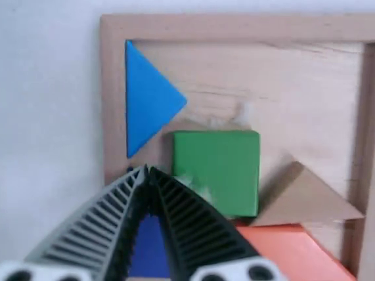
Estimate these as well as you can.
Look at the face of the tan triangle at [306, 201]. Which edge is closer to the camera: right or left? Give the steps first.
Normal (right, down, forward): (0.07, 0.13, -0.99)
Result: Left.

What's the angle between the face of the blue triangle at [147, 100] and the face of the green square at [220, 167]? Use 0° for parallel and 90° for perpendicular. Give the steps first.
Normal (right, down, forward): (0.00, 0.18, -0.98)
Other normal: (0.03, 0.15, -0.99)
Result: 2 degrees.

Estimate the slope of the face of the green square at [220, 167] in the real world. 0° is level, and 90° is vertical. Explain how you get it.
Normal (right, down, forward): (0.03, 0.15, -0.99)
Up: (0.04, 0.18, -0.98)
Result: 2 degrees.

